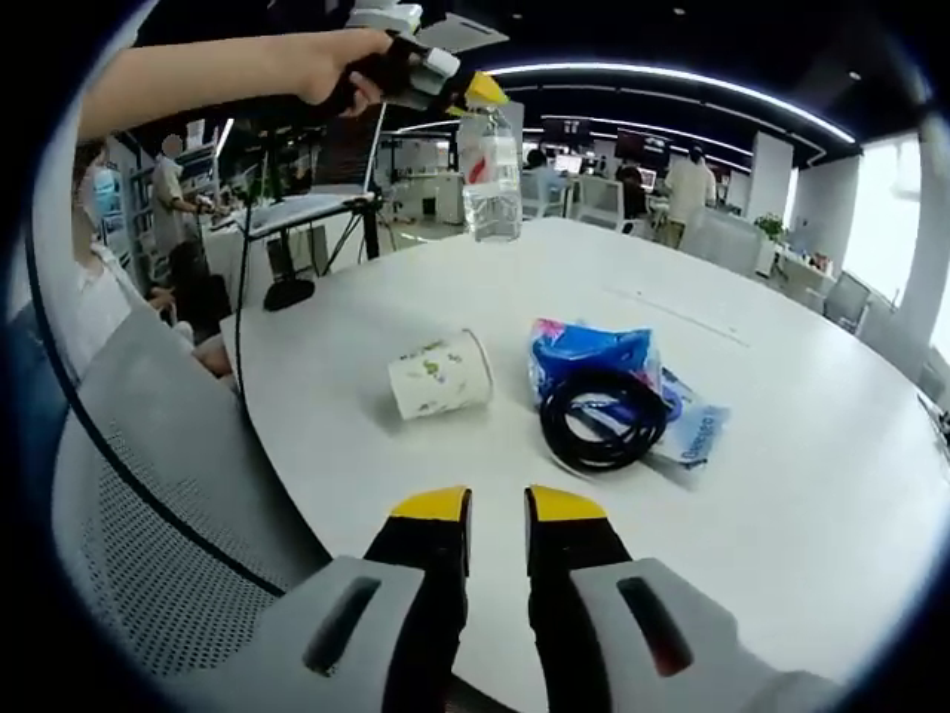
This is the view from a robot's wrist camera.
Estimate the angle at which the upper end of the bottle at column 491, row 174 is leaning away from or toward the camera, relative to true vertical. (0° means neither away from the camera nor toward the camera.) Away by 10 deg
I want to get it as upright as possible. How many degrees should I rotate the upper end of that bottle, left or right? Turn it right by 9 deg
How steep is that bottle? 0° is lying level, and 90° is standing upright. 77 deg
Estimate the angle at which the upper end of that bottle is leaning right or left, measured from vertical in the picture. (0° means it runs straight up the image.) Left by 7 deg
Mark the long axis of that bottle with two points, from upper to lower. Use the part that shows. column 482, row 107 and column 499, row 242
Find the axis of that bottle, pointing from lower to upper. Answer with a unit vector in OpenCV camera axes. x=-0.14, y=-0.90, z=-0.42
